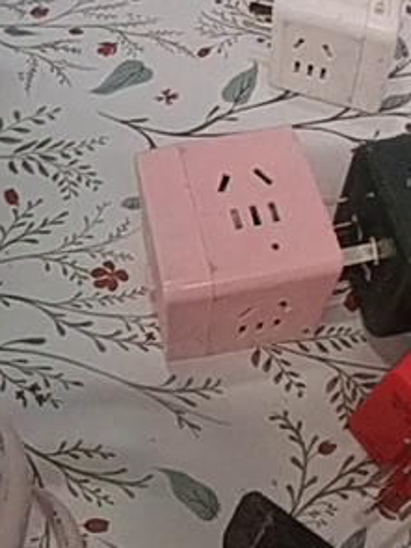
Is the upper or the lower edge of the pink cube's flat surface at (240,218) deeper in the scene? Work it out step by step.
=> Normal (right, down, forward): [0.03, -0.47, -0.88]
Result: upper
